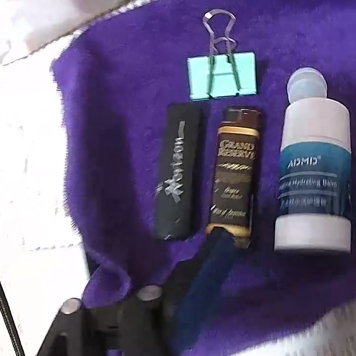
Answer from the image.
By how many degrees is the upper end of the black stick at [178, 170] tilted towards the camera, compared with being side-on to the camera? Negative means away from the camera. -21
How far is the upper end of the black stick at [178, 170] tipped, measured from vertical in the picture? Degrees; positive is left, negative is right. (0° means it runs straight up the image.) -7
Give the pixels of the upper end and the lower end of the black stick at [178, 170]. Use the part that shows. [189, 100] and [172, 240]
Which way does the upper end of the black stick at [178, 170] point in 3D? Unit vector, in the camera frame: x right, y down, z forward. [0.12, -0.94, 0.32]
